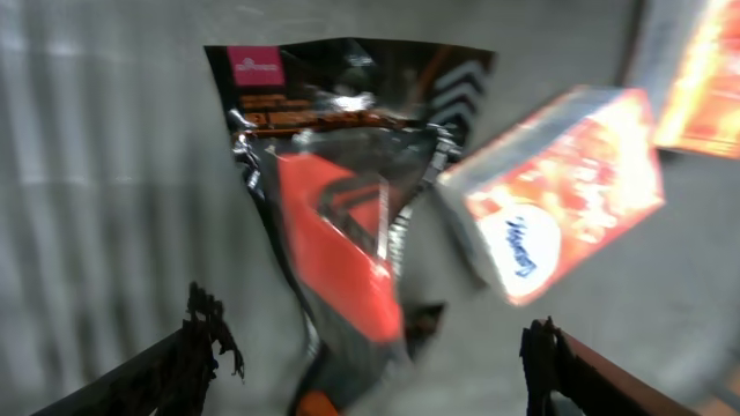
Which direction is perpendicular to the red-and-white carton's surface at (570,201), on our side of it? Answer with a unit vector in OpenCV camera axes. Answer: [0.27, 0.26, -0.93]
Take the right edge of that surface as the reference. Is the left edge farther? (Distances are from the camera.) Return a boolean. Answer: false
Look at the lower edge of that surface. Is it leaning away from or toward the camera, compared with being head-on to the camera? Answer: away
